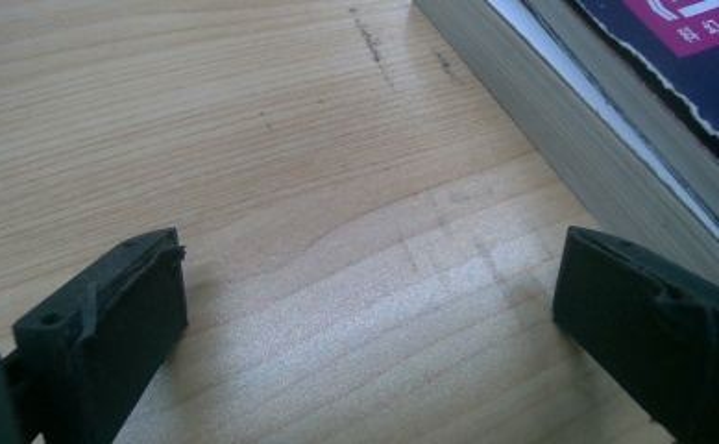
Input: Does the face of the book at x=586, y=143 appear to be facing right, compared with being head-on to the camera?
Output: No
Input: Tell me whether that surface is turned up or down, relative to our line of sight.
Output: Down
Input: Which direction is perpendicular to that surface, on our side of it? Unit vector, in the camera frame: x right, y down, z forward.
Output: [-0.90, 0.34, -0.29]
